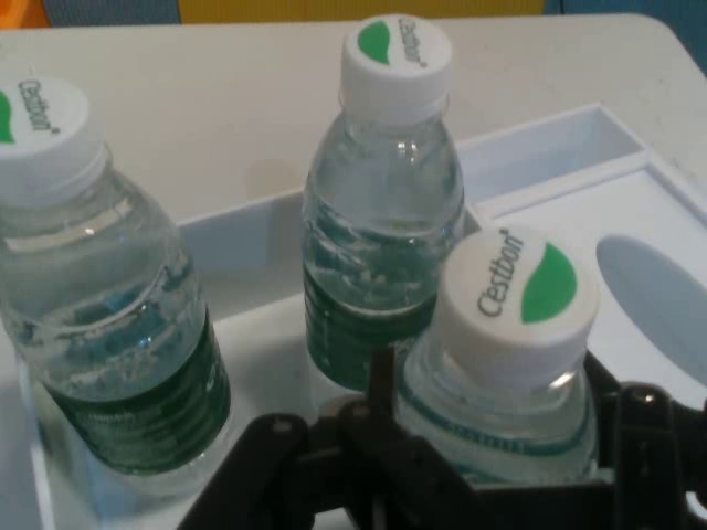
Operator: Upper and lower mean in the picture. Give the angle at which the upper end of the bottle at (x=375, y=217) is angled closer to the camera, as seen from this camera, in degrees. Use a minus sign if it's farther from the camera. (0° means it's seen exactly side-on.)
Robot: 41
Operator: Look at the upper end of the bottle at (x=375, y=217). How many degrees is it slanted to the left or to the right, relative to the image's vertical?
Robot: 11° right.
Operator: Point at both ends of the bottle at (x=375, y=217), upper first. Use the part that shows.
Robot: (x=413, y=17) and (x=340, y=407)
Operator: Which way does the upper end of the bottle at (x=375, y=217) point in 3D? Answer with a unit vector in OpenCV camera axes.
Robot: [0.12, -0.73, -0.67]
